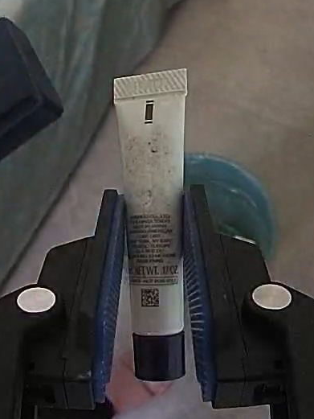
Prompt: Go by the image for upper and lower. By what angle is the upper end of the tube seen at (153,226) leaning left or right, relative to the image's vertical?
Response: 2 degrees left

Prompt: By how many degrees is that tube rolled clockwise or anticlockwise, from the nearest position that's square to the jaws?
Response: 2 degrees anticlockwise

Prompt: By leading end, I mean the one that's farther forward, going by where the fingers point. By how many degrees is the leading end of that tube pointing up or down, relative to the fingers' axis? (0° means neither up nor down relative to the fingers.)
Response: 60 degrees up

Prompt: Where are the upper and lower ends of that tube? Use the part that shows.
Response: (148,71) and (159,381)

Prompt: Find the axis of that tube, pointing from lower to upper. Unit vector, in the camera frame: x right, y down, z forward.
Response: [-0.03, -1.00, 0.02]

